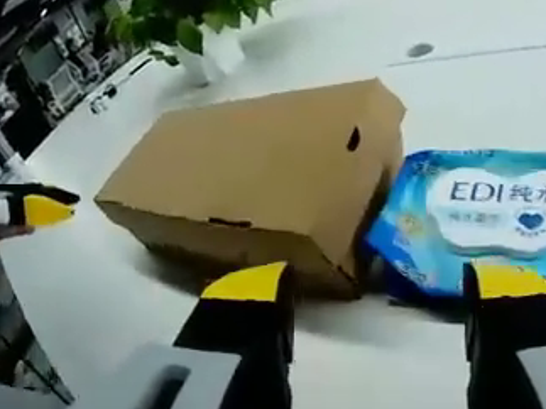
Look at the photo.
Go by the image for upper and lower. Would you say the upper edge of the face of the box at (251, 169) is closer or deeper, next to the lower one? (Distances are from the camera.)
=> deeper
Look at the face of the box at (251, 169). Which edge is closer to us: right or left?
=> right
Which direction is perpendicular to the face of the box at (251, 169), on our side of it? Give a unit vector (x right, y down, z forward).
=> x=-0.48, y=-0.61, z=-0.64
